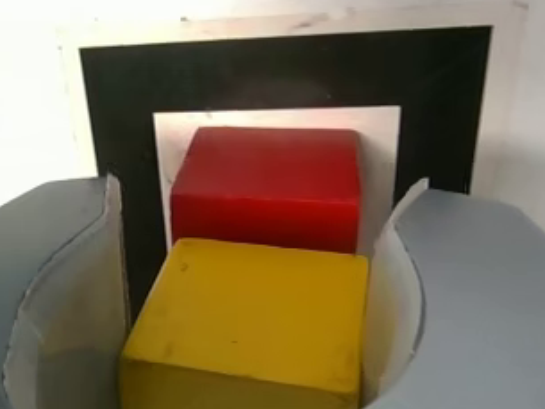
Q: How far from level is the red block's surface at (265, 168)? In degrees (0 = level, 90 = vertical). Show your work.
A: Normal (right, down, forward): [0.02, -0.88, -0.47]
Up: [-0.07, 0.46, -0.89]
Result: 90 deg
